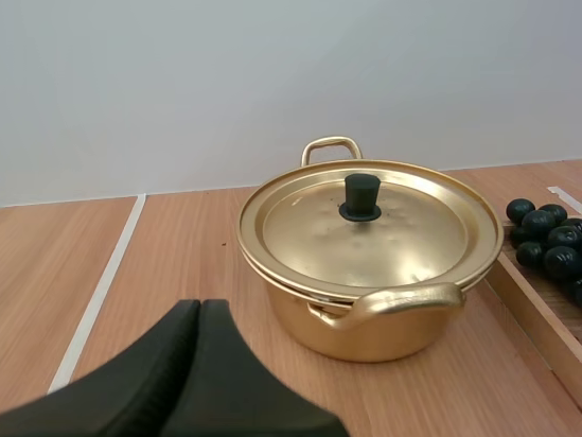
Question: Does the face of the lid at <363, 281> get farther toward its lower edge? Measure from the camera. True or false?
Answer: false

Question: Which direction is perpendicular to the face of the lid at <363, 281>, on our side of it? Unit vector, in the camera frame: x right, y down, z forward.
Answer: (-0.07, -0.85, -0.53)

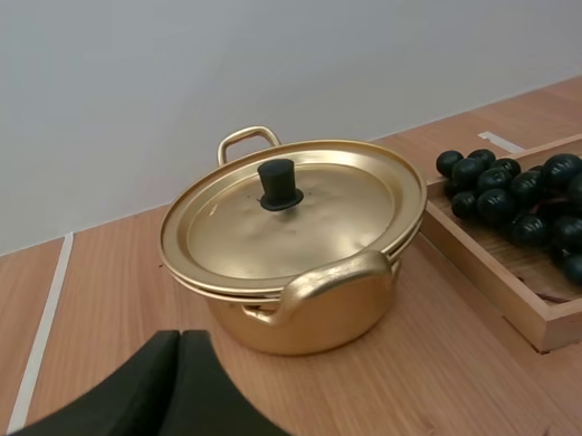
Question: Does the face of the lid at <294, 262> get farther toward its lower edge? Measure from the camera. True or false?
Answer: false

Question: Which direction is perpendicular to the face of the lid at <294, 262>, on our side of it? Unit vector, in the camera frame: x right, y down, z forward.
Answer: (-0.21, -0.82, -0.54)

